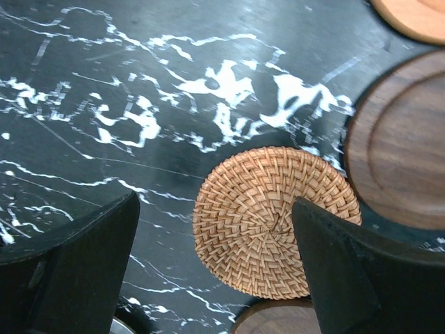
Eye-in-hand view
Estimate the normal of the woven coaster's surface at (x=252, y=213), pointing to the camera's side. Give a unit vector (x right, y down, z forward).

(-0.18, 0.25, -0.95)

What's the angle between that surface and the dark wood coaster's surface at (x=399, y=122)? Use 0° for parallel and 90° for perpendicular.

5 degrees

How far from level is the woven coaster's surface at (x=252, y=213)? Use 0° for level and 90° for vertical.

2 degrees

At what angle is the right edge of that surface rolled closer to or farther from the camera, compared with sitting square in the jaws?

11 degrees closer

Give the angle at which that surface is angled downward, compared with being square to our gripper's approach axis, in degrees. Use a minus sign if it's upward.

-34

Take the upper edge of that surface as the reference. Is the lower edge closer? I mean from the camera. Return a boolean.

false

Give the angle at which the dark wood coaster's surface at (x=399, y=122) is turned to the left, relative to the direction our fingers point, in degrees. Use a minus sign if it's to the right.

8

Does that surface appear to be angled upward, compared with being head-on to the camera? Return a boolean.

false

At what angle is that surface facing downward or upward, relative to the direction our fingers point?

31 degrees up

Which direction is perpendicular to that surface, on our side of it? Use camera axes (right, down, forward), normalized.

(-0.12, 0.31, -0.94)

